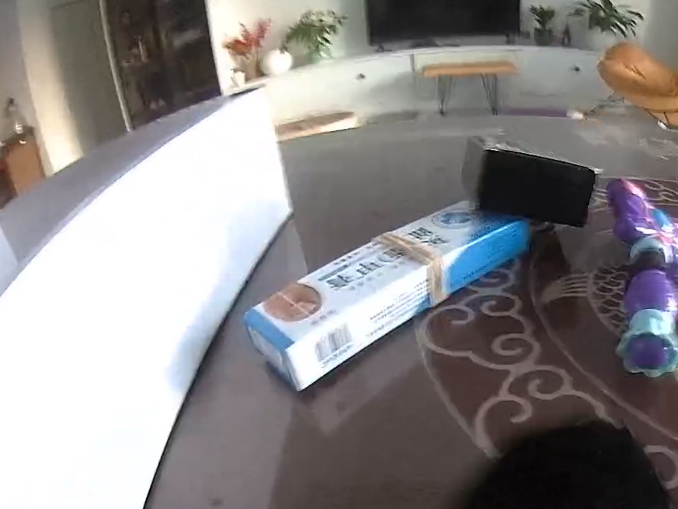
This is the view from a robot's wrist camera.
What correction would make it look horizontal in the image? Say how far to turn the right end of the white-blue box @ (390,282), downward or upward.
turn it 30° down
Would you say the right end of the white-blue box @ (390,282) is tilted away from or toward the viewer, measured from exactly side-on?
away
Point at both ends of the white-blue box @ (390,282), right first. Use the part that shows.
(523,214) and (264,361)
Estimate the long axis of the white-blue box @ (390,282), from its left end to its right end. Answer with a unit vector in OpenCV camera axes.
(0.81, -0.41, 0.42)
